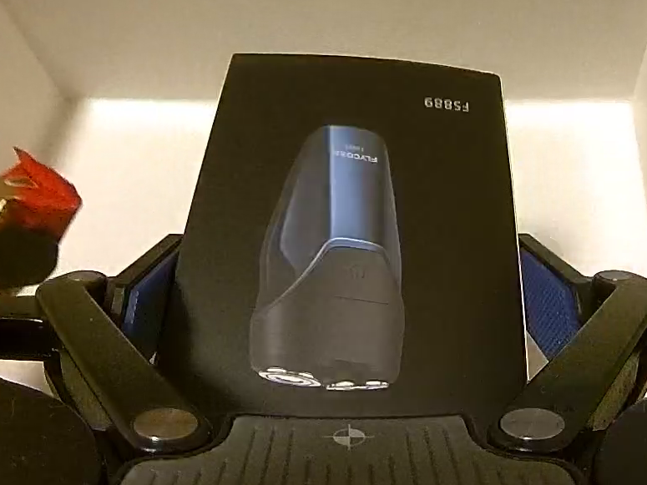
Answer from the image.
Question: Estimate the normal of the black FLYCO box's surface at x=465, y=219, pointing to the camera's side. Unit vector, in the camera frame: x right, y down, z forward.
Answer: [-0.01, -0.45, -0.89]

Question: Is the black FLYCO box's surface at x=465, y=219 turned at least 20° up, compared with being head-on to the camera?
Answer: Yes.

